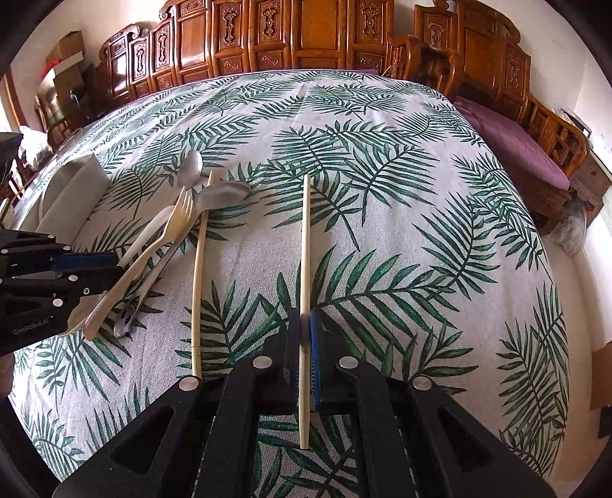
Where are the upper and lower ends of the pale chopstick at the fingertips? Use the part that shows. (306, 174) and (303, 449)
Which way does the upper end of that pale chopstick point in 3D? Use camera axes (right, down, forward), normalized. [0.01, -0.84, 0.54]
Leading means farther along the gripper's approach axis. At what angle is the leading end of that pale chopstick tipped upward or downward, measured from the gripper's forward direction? 45 degrees up.
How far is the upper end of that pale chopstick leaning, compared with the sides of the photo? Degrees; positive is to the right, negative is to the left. 1
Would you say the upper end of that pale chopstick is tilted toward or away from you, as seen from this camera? Away.
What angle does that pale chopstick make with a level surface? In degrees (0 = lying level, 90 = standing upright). 2 degrees.
